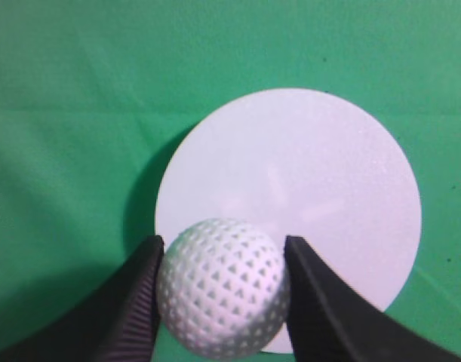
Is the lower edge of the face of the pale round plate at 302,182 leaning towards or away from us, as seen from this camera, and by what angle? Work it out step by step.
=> Normal (right, down, forward): [-0.01, 0.06, -1.00]
Result: 4 deg away
